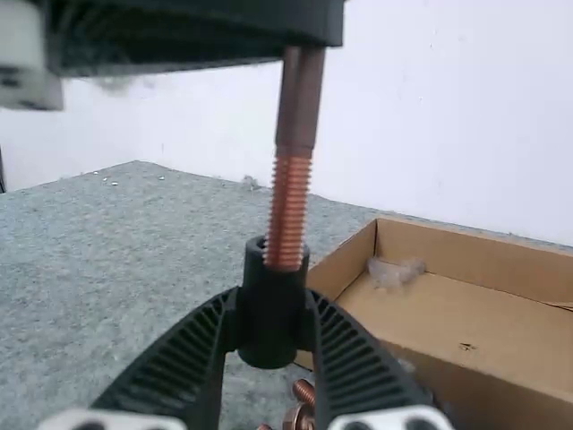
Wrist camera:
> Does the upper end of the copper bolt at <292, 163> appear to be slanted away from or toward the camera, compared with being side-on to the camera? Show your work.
Ends: upper <307, 46>; lower <279, 271>
Axis, lower to upper (right, down, forward): (0.12, -0.93, -0.34)
Result: toward
